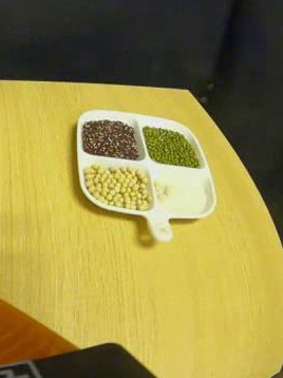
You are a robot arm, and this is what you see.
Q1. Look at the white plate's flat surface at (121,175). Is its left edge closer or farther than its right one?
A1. closer

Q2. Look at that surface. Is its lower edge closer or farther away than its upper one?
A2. closer

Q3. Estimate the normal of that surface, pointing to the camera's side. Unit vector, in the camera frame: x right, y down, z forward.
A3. x=0.37, y=-0.60, z=-0.71

